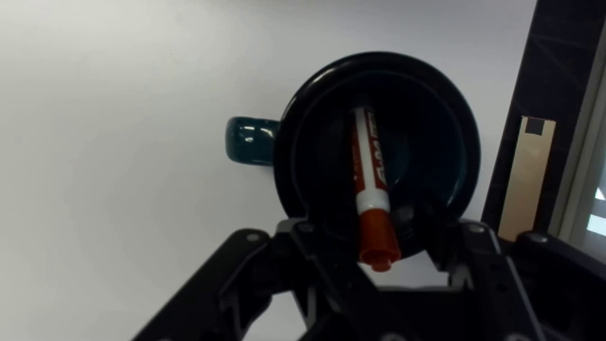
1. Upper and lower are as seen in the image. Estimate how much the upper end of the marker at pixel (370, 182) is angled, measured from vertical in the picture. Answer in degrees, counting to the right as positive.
-6
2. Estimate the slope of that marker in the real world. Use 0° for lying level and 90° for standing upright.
46 degrees
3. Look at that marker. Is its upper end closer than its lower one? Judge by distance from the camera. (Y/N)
N
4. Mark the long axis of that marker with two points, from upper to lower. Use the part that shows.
(361, 96) and (380, 271)
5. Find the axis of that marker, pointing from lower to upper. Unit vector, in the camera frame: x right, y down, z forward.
(0.04, -0.78, 0.63)
